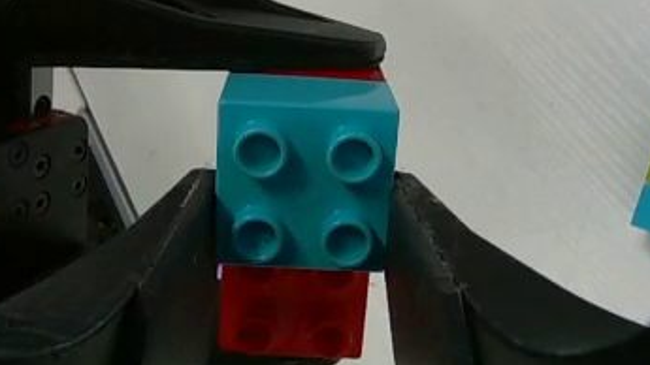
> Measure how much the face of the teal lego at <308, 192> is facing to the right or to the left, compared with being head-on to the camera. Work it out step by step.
Normal (right, down, forward): x=0.07, y=0.30, z=-0.95
Result: 3 degrees right
